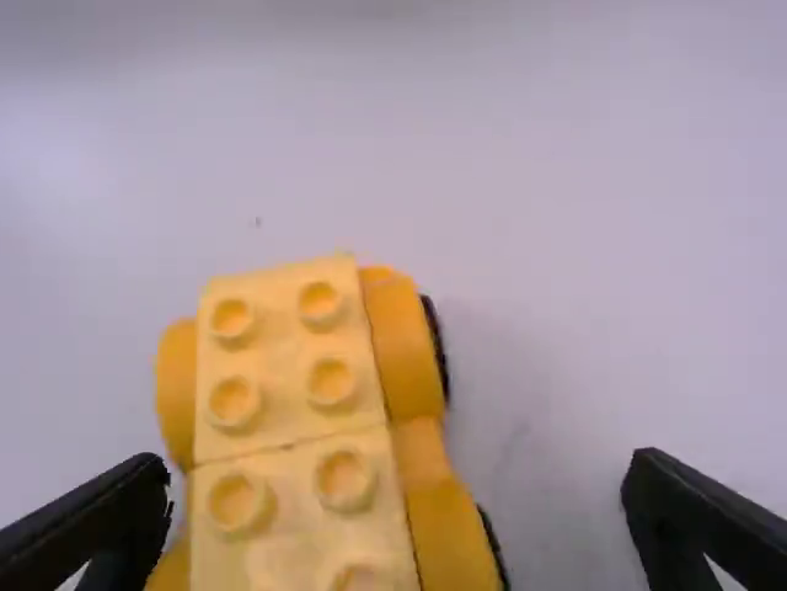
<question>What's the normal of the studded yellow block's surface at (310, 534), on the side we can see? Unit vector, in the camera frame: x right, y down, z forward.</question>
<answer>(-0.05, -0.59, -0.80)</answer>
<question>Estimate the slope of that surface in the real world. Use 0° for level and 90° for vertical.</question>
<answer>3 degrees</answer>
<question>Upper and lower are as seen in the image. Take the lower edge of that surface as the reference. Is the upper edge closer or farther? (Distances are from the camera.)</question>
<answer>farther</answer>
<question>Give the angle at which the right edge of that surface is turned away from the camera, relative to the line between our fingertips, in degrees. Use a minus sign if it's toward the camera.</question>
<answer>-2</answer>
